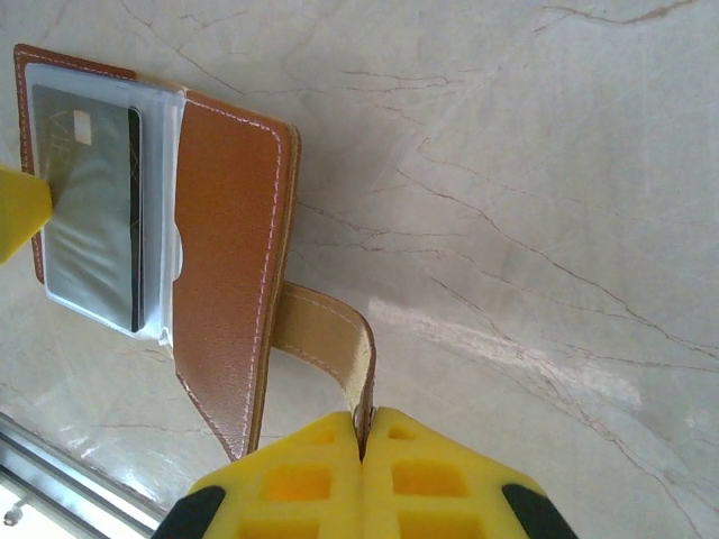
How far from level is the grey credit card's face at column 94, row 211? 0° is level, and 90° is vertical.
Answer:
3 degrees
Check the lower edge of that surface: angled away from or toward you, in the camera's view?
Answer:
away
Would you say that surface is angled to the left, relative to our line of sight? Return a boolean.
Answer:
true
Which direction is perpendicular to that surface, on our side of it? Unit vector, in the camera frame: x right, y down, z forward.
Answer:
[-0.43, 0.22, -0.88]
